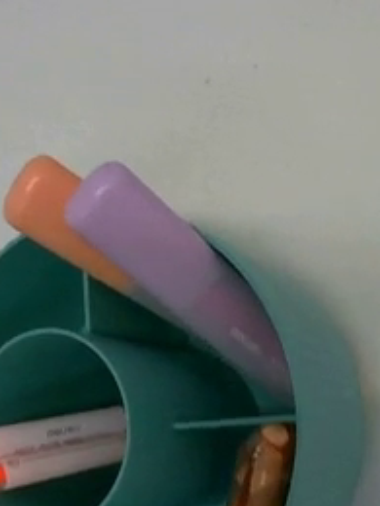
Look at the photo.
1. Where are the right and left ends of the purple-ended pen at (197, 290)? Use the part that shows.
(301, 391) and (84, 180)
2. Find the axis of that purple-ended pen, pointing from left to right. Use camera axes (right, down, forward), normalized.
x=0.64, y=0.63, z=0.45
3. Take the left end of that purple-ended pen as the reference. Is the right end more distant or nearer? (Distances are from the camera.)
More distant
